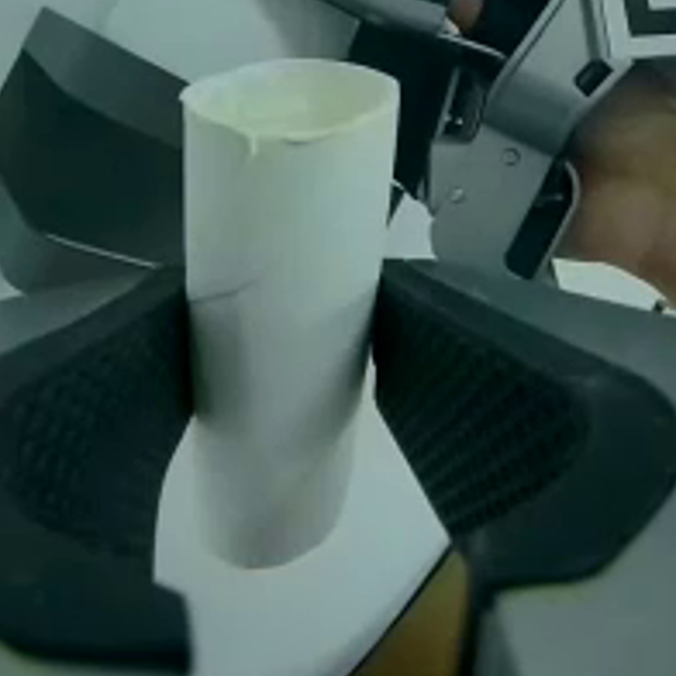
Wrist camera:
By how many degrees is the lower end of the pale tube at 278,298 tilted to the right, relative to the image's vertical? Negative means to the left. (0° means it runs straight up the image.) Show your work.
Ends: lower 269,569; upper 284,58
Result: -2

